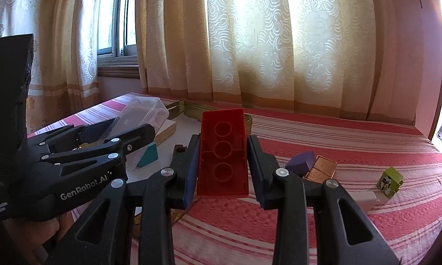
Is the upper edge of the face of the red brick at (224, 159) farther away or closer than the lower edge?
Farther away.
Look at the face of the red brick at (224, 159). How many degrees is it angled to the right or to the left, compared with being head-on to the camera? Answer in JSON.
{"direction": "left", "degrees": 7}
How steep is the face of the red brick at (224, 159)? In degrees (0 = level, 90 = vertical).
40 degrees.
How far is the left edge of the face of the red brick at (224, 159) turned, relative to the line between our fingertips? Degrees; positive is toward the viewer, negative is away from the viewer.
-7
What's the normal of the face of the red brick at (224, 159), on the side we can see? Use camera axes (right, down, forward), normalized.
[-0.13, -0.36, -0.93]
